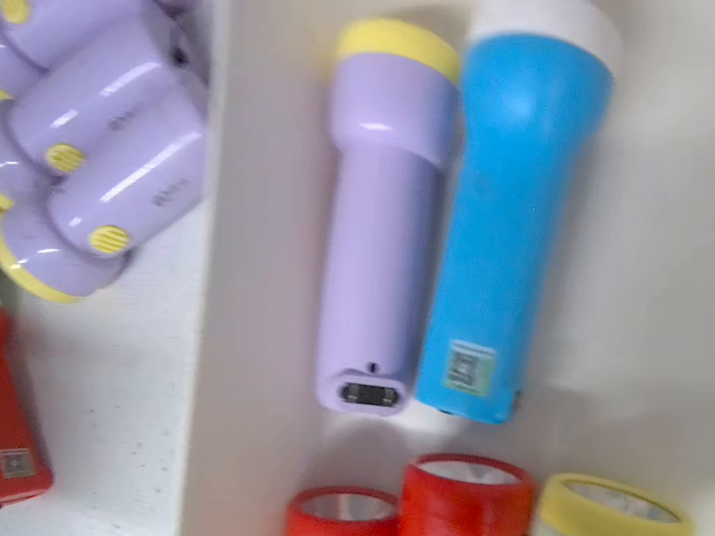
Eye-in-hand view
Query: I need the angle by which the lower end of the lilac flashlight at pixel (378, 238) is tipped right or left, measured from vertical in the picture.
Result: 5° left
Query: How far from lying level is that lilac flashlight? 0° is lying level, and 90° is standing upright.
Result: 5°
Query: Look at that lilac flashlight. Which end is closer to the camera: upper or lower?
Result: the lower end
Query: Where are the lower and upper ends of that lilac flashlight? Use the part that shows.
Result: (364, 413) and (396, 20)
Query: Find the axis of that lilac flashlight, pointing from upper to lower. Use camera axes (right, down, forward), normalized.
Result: [-0.11, 0.99, -0.09]
